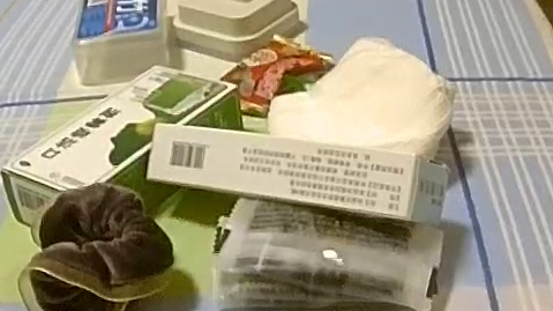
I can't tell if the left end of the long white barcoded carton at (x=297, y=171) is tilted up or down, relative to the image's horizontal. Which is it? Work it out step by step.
Ends: left (x=150, y=147); right (x=444, y=196)
Result: up
